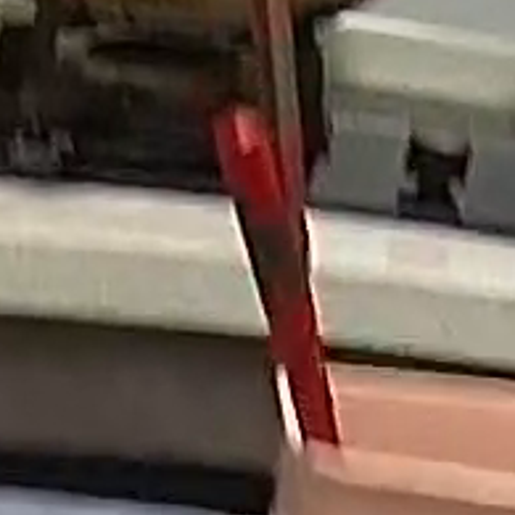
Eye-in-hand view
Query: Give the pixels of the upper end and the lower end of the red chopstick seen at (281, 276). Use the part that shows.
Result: (238, 104) and (323, 450)
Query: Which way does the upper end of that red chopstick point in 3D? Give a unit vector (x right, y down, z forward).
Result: x=-0.21, y=-0.83, z=-0.51
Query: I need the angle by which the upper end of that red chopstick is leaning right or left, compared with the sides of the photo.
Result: Left by 14 deg
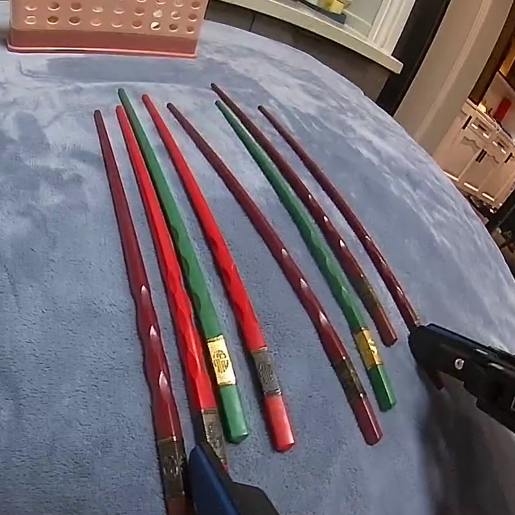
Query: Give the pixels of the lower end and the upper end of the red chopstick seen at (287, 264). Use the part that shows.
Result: (375, 442) and (168, 104)
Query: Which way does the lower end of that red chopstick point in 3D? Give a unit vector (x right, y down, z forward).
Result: x=0.46, y=0.76, z=-0.46
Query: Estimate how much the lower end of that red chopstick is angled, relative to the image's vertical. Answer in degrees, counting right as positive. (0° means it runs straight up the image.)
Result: 32
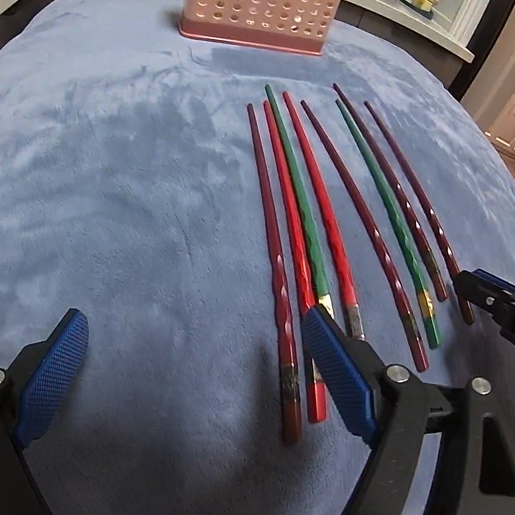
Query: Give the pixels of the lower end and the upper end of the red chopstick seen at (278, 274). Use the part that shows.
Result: (292, 444) and (248, 104)
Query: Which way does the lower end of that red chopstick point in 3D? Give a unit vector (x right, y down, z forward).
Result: x=0.10, y=0.88, z=-0.46
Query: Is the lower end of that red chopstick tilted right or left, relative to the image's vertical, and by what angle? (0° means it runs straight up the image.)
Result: Right by 7 deg
